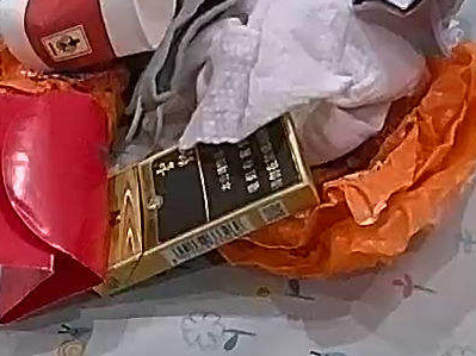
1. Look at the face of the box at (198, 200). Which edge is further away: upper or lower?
The upper edge
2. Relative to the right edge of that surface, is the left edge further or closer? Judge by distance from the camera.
Further
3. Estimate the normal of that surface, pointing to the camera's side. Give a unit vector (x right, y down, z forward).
x=-0.42, y=-0.64, z=-0.64
